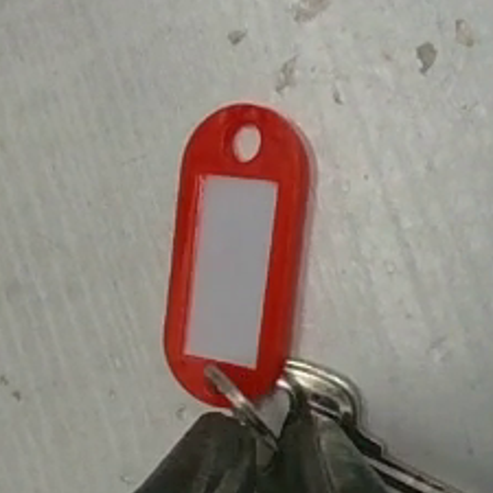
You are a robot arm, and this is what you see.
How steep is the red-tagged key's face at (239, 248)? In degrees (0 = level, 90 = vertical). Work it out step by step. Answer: Normal (right, down, forward): x=-0.46, y=-0.02, z=-0.89
Up: x=-0.43, y=0.03, z=-0.90
Result: 3 degrees
